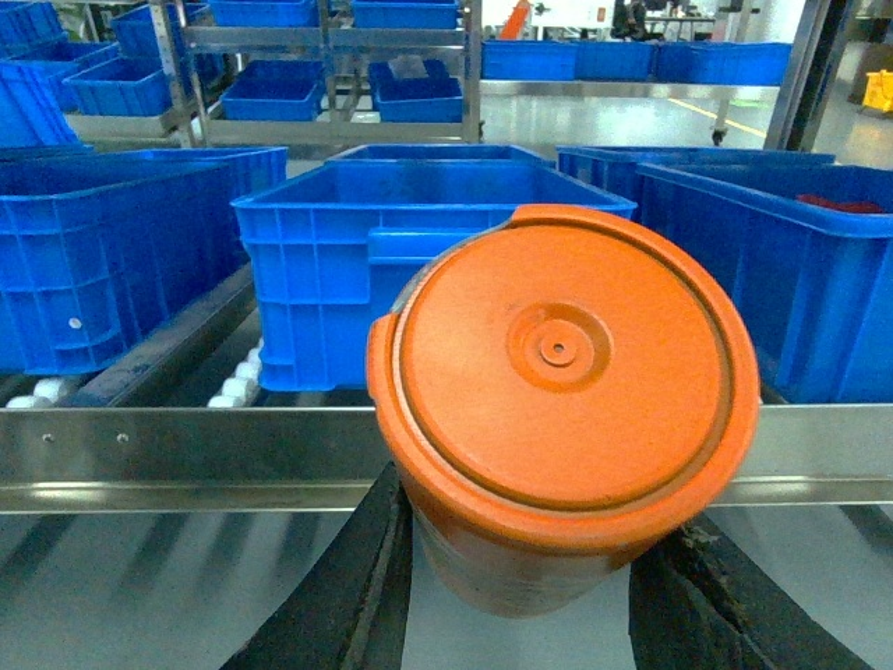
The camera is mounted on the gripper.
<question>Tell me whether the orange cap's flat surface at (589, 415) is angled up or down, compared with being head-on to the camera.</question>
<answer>up</answer>
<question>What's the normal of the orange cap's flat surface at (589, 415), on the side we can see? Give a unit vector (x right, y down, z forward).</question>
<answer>(0.02, -0.37, -0.93)</answer>
